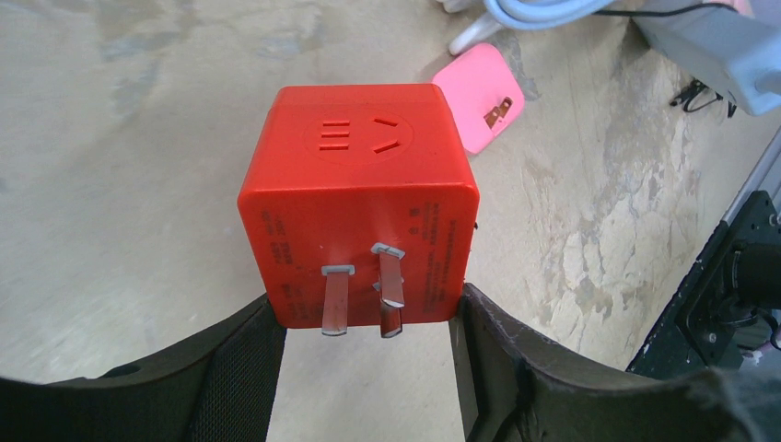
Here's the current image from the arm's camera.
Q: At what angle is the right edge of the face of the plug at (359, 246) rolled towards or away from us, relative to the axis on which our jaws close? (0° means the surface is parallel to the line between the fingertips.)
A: Away by 5°
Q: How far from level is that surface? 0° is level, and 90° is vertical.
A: 44°
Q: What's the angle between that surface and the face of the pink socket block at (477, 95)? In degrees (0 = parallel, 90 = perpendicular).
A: 43°
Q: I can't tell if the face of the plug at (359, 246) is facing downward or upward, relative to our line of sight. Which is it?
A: Down
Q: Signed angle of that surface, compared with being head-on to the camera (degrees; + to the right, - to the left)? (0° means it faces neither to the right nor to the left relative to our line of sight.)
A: 1
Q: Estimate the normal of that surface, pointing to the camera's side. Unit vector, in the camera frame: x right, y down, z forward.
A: x=0.08, y=0.63, z=-0.77
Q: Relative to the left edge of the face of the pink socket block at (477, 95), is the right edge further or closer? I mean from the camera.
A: Further
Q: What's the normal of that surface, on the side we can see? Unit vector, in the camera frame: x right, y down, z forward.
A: x=0.40, y=-0.01, z=-0.92
